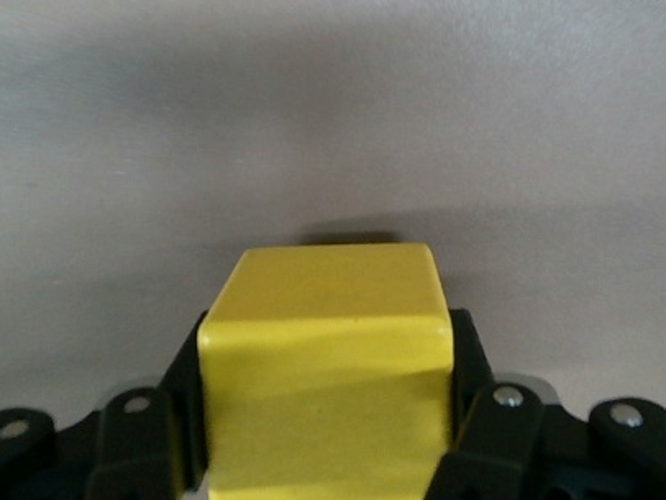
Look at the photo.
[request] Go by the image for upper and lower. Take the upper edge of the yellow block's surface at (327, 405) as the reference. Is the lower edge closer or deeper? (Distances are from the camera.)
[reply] Deeper
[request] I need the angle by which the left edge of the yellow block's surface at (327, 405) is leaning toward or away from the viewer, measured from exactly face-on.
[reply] 3 degrees away from the viewer
